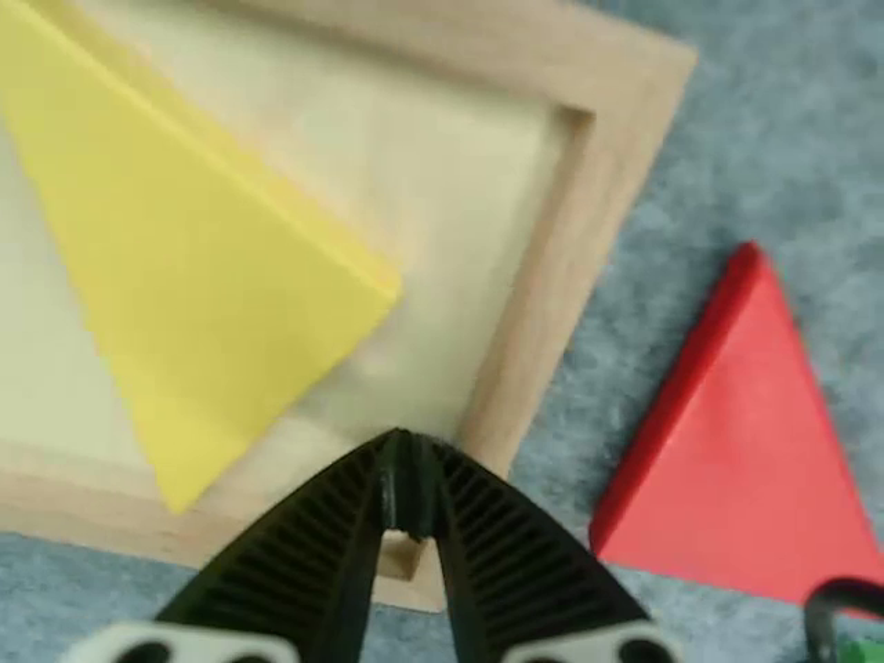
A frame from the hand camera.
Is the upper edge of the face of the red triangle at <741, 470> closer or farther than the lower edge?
Closer
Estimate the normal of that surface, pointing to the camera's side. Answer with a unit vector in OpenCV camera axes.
[-0.04, 0.57, -0.82]
